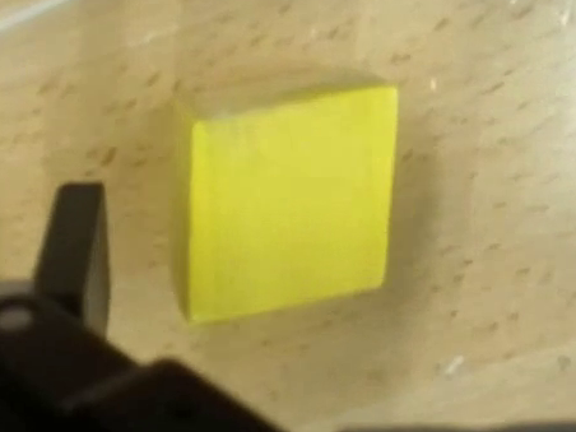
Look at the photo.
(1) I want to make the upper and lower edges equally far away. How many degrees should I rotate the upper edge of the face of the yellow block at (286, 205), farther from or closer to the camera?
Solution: turn it farther from the camera by 16 degrees
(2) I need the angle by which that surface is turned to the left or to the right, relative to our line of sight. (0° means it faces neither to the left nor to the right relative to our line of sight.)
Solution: right by 10 degrees
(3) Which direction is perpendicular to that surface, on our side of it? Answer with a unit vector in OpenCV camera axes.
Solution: (0.17, 0.28, -0.94)
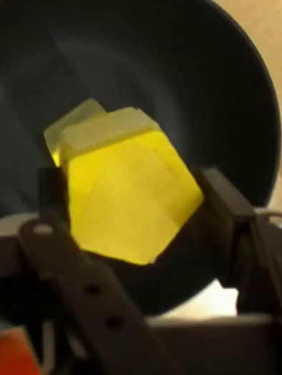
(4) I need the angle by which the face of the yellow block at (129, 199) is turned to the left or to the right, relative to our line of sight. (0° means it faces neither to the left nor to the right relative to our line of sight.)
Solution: right by 8 degrees
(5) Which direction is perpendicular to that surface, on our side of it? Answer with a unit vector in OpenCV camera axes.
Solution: (0.15, 0.19, -0.97)
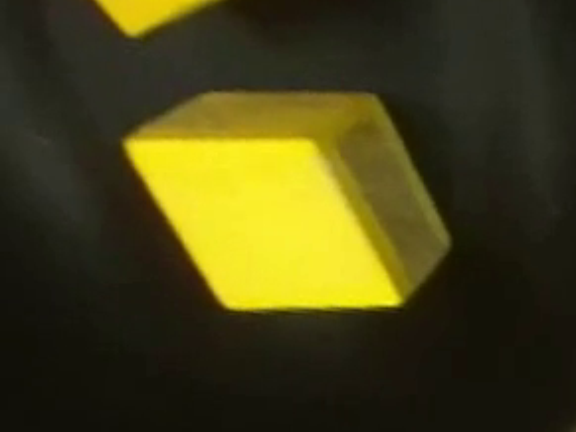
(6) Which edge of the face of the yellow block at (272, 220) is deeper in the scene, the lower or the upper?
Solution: lower
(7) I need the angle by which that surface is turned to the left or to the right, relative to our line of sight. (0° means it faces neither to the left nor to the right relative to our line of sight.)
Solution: left by 24 degrees
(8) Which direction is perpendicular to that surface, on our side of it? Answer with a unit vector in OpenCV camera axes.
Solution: (-0.37, 0.34, -0.86)
